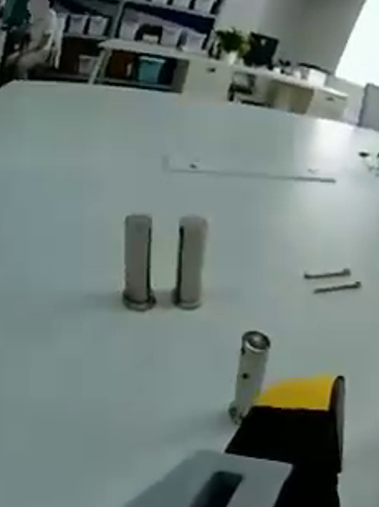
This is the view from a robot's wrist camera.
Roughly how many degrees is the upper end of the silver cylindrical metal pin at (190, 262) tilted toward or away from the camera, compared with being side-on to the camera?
33° toward.
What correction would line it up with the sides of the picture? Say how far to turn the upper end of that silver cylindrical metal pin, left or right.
Turn it 4° left.
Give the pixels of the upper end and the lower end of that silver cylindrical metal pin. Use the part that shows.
(195, 215) and (187, 309)
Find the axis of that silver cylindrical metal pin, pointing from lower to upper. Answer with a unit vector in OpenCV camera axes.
[0.09, -0.85, -0.52]
